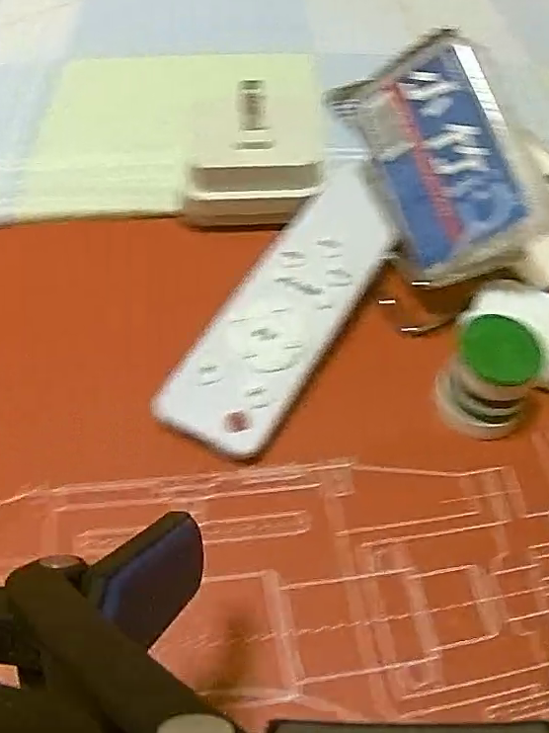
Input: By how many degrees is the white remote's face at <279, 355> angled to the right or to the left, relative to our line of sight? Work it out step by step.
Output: Normal (right, down, forward): [-0.03, -0.58, -0.82]
Result: left by 2°
